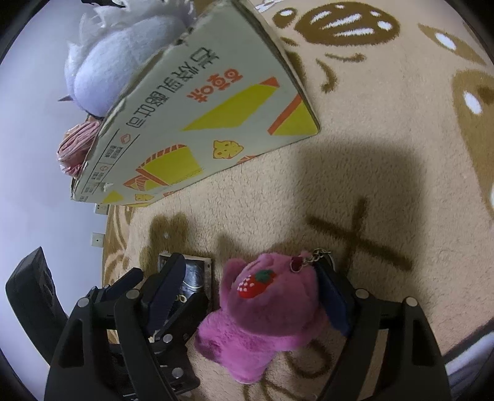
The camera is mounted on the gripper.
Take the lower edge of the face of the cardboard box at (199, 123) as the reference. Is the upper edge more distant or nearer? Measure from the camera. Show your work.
Normal (right, down, forward): [0.16, 0.96, -0.22]
Result: Nearer.
